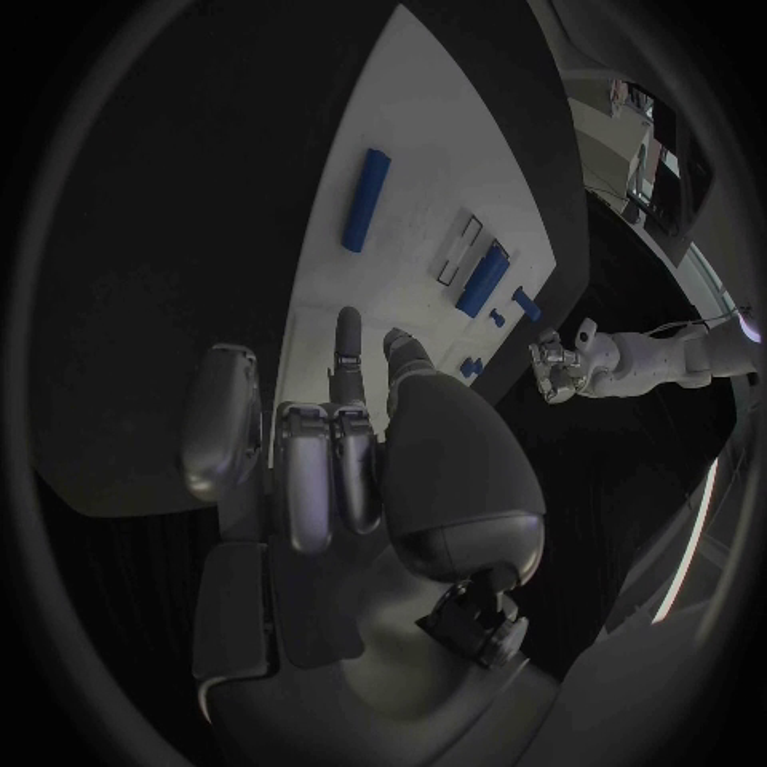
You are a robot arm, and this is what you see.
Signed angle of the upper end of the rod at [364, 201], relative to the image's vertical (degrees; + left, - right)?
-18

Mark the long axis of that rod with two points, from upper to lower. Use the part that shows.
[380, 151] and [349, 250]

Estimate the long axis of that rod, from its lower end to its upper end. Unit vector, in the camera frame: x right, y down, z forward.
x=0.39, y=-0.67, z=-0.63

